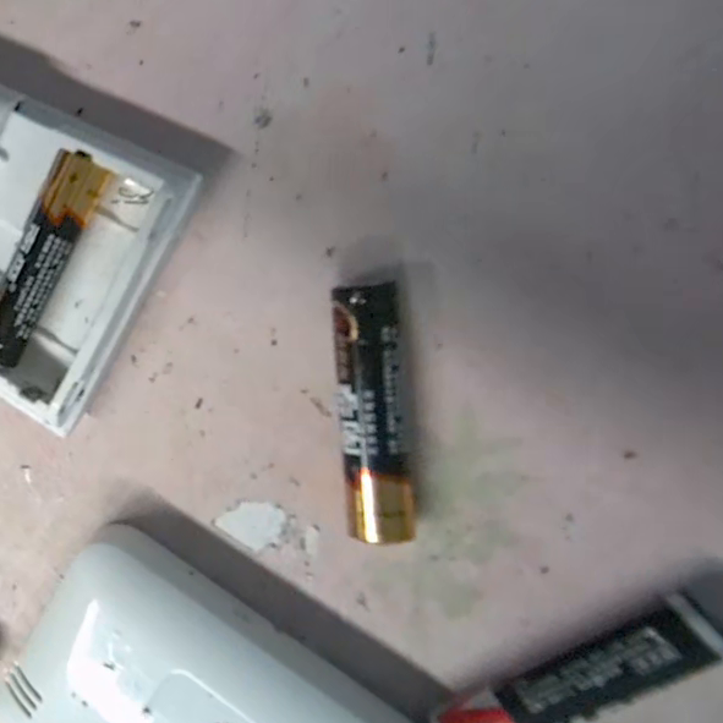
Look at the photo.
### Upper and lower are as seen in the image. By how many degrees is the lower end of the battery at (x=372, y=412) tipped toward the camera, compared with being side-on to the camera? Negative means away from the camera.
-10

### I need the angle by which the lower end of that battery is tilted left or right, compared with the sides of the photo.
right by 4 degrees

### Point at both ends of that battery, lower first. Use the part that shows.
(x=381, y=544) and (x=362, y=282)

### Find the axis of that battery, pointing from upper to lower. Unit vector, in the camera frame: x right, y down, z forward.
(0.07, 0.99, 0.12)

